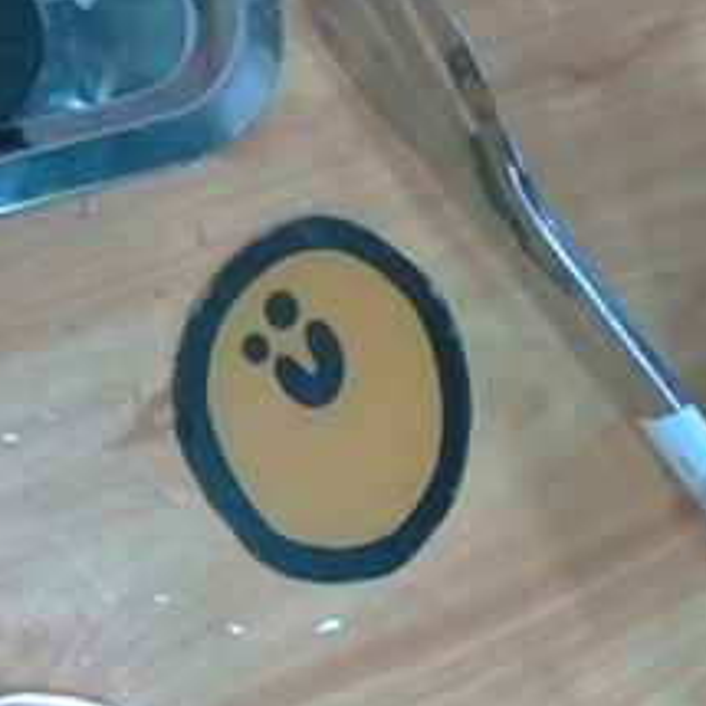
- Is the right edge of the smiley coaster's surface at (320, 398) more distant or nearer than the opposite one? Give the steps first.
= Normal (right, down, forward): [0.49, -0.12, -0.86]
Result: More distant
